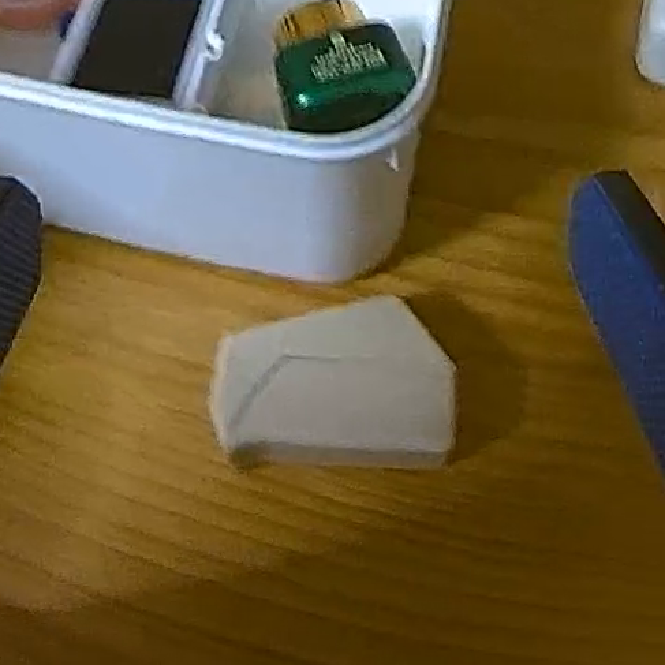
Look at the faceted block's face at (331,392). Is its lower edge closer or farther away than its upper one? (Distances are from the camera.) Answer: Closer
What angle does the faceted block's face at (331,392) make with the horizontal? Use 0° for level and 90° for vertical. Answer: 3 degrees
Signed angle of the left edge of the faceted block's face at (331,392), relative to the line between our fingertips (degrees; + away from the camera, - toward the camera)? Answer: 3
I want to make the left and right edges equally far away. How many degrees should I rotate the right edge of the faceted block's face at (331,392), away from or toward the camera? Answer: Turn it away from the camera by 2 degrees
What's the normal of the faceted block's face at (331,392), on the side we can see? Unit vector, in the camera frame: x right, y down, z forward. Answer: x=-0.03, y=-0.39, z=-0.92
